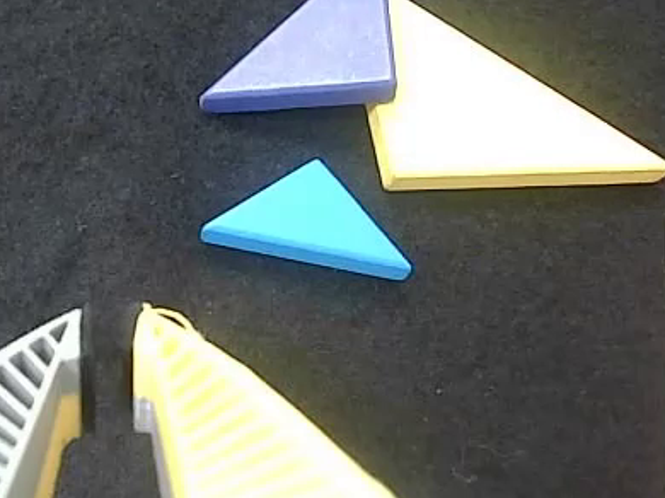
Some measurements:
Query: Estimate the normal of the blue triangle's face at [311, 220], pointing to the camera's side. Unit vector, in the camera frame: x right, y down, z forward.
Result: (0.22, -0.35, -0.91)
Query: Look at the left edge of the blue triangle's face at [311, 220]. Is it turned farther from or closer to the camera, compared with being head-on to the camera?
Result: closer
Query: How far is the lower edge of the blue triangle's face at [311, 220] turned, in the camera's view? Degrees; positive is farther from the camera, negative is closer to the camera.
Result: -23
